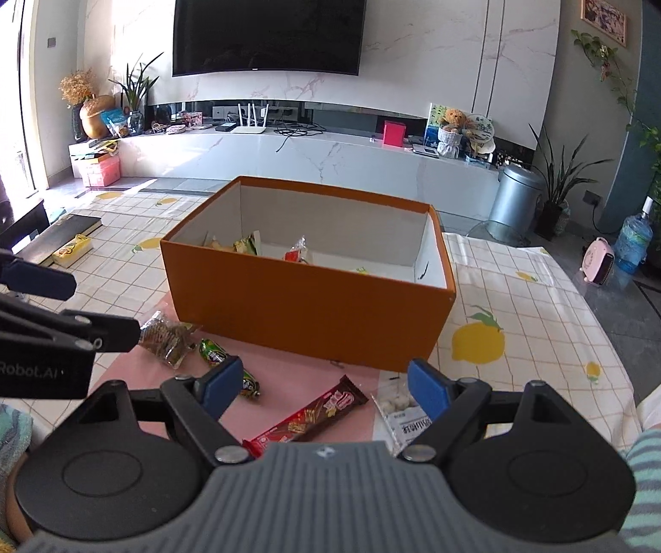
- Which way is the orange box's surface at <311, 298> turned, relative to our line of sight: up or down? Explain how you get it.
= Normal (right, down, forward): x=-0.17, y=0.56, z=-0.81
Result: down
